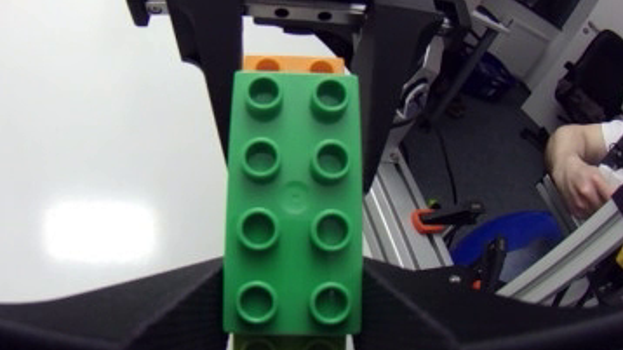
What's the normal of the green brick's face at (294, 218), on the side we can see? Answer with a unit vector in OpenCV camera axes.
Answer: (0.05, -0.22, -0.97)
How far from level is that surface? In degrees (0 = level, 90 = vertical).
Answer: 35°
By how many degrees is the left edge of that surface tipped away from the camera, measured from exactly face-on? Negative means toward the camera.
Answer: -1
